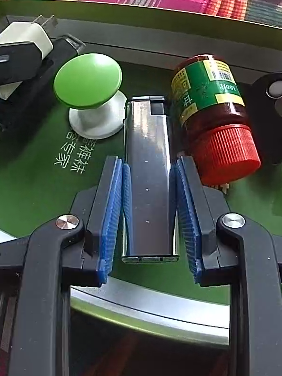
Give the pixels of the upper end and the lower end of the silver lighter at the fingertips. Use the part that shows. (145, 96) and (152, 262)
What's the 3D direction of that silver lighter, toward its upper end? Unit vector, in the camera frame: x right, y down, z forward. x=-0.03, y=-0.95, z=0.32
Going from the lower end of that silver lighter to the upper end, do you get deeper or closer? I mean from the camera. deeper
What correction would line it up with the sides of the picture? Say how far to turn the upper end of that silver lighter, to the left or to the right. turn it 2 deg right
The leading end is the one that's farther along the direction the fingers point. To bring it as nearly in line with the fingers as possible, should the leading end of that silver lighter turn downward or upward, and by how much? turn it 37 deg down
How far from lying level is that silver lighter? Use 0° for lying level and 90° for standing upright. 0 deg
